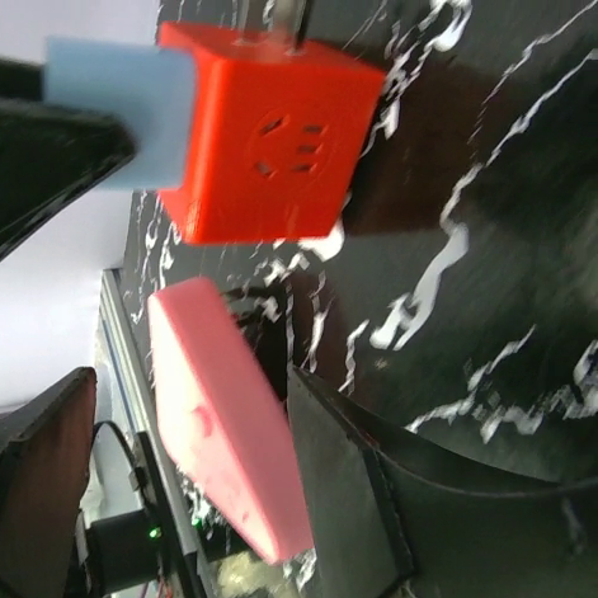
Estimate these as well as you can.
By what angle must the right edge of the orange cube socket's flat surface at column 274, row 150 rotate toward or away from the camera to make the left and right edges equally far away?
Turn it toward the camera by 26°.
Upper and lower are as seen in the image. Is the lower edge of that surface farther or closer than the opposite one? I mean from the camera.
Farther.
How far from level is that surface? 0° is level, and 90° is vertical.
86°.
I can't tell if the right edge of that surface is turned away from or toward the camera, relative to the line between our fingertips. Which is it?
Away.
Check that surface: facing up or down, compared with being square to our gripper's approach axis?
Up.
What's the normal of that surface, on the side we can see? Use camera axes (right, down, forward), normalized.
[0.43, 0.60, -0.67]
